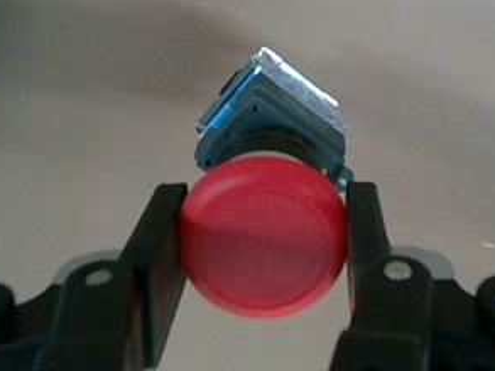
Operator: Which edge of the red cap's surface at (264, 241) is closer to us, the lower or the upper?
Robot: the upper edge
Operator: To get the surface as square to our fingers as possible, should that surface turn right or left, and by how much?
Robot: turn it 1 degree left
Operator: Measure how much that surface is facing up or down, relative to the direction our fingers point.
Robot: 2 degrees down
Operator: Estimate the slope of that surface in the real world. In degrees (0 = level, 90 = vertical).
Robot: 4 degrees
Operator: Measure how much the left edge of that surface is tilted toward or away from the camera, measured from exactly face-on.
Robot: 3 degrees away from the camera
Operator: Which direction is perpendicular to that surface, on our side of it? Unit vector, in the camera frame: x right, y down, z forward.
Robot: x=-0.07, y=0.42, z=-0.91
